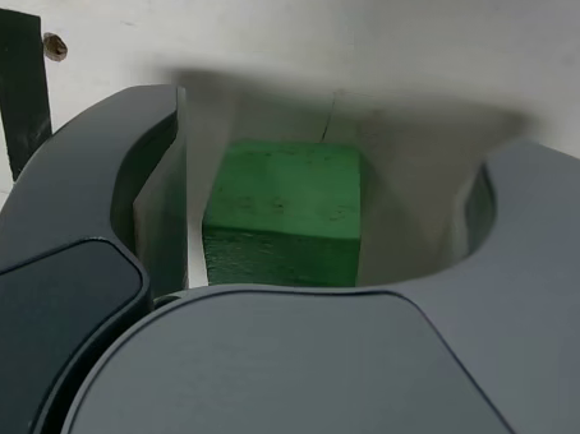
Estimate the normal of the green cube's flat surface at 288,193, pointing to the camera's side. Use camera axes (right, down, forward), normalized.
(0.04, -0.73, -0.68)
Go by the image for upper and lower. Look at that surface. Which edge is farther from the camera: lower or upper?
upper
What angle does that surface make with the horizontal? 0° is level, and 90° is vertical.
90°
